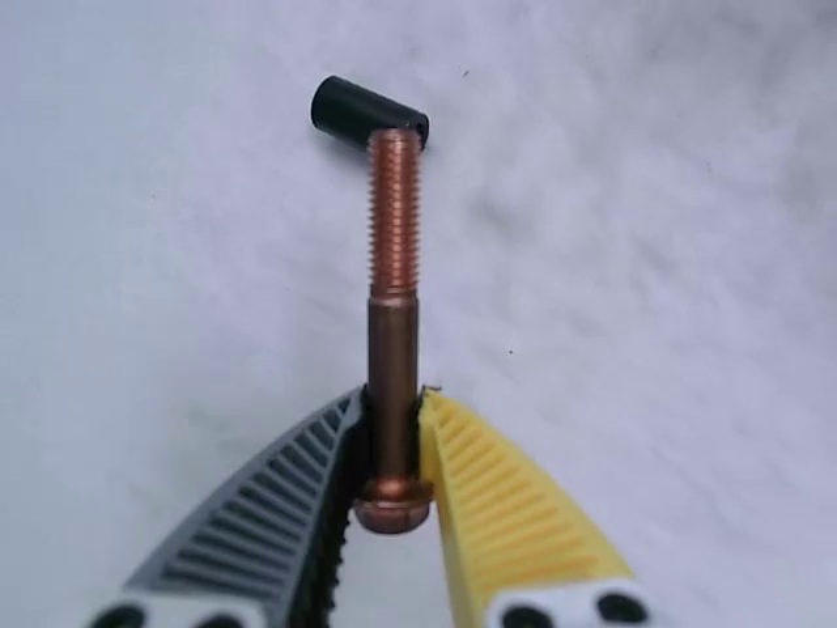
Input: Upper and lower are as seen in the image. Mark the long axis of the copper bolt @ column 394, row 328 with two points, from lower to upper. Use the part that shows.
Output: column 393, row 533 and column 395, row 128
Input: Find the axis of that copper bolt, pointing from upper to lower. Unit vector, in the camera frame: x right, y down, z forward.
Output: [-0.01, 0.99, 0.16]
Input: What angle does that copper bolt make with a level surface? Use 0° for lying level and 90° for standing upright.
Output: 9 degrees
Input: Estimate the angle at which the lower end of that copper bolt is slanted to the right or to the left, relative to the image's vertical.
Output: 0 degrees
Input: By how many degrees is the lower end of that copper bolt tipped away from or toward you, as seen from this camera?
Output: away from me by 12 degrees
